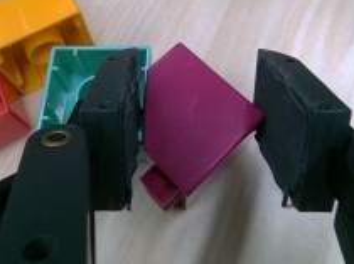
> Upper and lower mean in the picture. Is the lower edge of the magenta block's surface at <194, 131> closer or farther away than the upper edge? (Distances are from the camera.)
Closer.
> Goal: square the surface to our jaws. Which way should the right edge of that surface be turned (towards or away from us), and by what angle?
Turn it towards us by 3 deg.
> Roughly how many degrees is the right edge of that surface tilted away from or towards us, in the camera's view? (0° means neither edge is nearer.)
Away by 7 deg.
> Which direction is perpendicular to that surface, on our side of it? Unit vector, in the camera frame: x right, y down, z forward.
[0.08, -0.31, -0.95]
